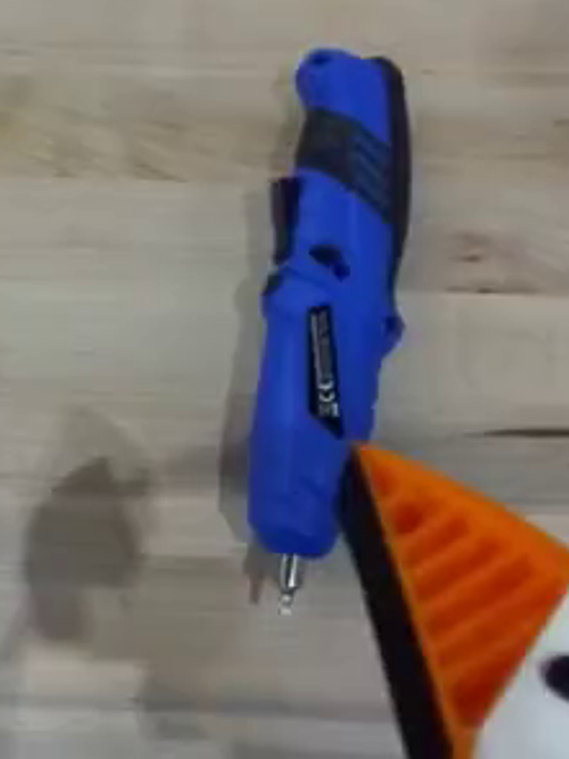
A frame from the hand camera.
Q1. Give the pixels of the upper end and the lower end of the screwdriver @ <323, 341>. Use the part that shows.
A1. <370, 52> and <279, 610>

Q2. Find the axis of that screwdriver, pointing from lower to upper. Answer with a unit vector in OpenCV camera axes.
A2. [0.16, -0.96, 0.21]

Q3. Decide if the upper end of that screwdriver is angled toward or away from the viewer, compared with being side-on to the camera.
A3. Away from the viewer.

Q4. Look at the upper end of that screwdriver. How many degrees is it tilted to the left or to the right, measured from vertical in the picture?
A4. 9 degrees to the right.

